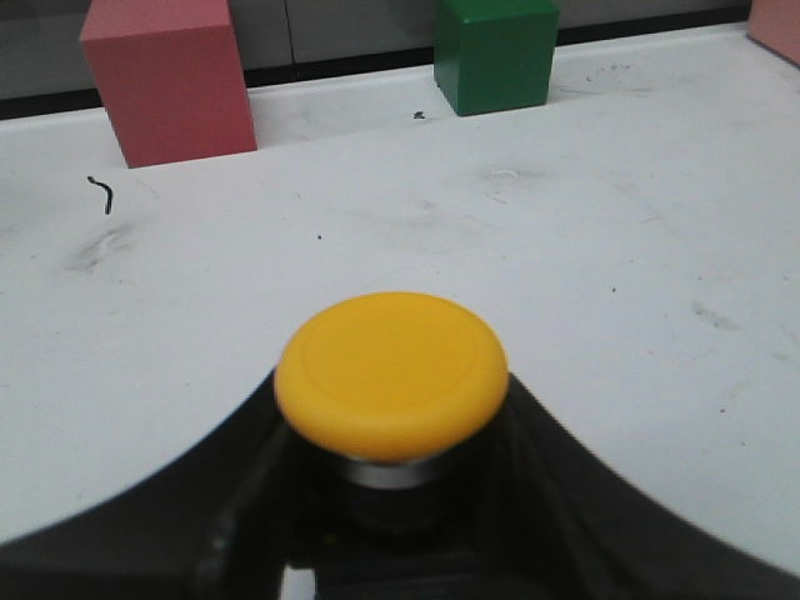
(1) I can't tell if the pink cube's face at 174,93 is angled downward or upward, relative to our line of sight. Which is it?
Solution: Down.
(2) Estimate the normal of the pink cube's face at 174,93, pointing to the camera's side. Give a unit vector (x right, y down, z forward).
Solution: x=0.23, y=0.69, z=-0.68
